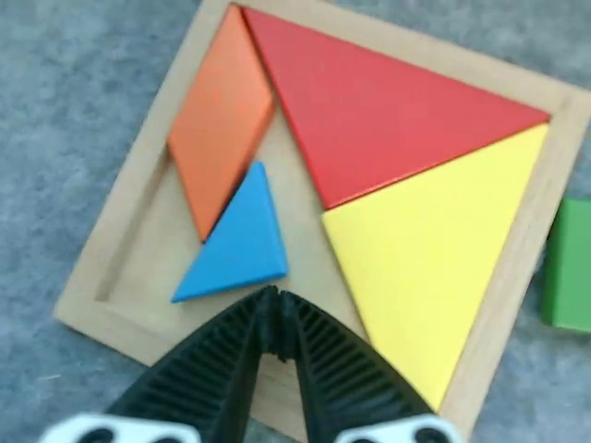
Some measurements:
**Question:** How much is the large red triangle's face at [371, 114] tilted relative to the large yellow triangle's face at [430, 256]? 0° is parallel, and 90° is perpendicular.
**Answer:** 2 deg

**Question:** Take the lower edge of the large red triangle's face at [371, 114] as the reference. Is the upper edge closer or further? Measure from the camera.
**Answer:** further

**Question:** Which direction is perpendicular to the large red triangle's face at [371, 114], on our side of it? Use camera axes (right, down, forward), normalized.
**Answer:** [-0.10, -0.14, -0.99]

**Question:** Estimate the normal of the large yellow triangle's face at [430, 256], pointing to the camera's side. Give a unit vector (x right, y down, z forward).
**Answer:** [-0.09, -0.11, -0.99]

